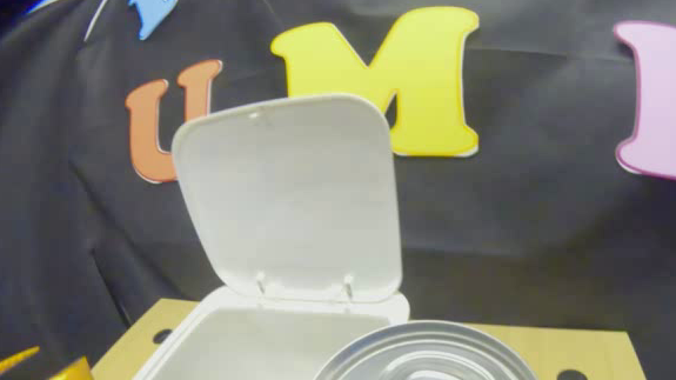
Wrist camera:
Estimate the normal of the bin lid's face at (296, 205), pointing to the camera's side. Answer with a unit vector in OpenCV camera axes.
x=-0.32, y=0.36, z=-0.88
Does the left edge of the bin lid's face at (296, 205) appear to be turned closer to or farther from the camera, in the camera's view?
farther
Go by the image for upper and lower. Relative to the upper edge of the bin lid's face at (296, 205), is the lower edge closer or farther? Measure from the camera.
farther
